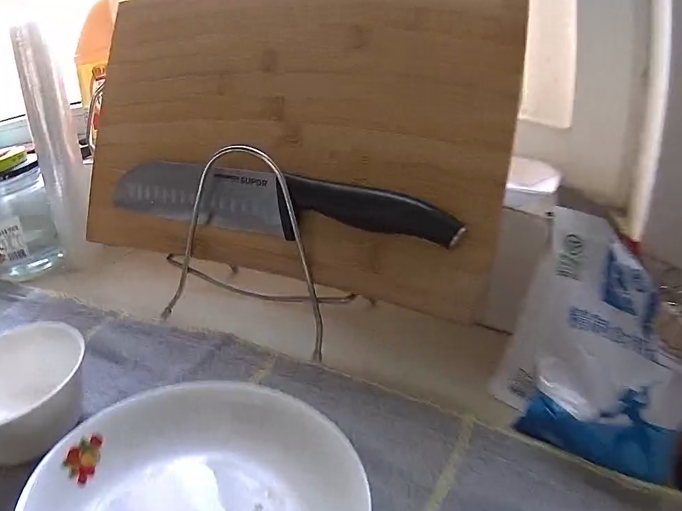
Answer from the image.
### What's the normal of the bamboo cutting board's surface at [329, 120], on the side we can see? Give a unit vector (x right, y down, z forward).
(-0.42, 0.01, -0.91)

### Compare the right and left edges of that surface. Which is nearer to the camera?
right

